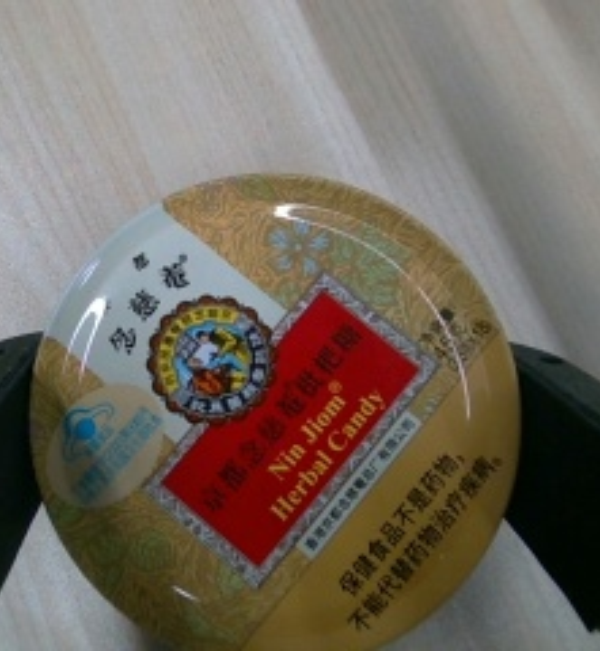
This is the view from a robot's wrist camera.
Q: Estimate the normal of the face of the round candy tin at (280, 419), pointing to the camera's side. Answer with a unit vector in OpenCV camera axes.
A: (0.14, -0.10, -0.99)
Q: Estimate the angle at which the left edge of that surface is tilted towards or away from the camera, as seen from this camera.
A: Towards by 6°
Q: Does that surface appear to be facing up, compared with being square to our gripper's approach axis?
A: Yes
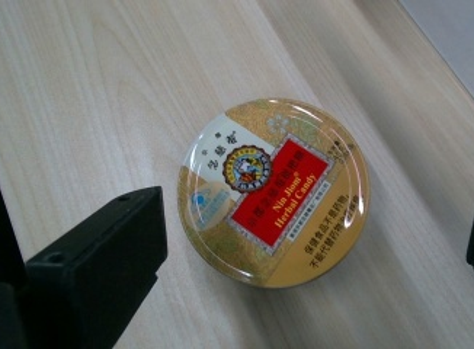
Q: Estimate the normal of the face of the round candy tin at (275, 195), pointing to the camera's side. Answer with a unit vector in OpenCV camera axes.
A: (-0.17, -0.25, -0.95)
